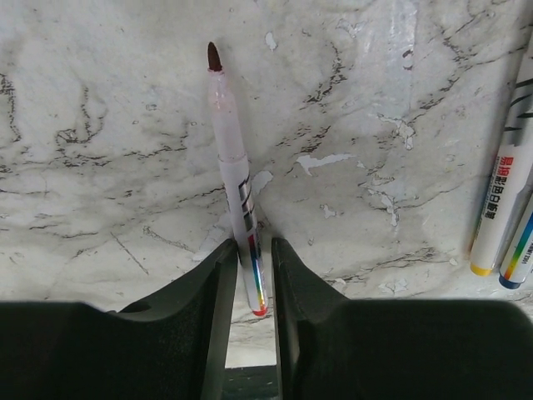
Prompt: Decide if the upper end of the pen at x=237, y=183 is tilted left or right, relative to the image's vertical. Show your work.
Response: Ends: upper x=209, y=42; lower x=263, y=315
Result: Left

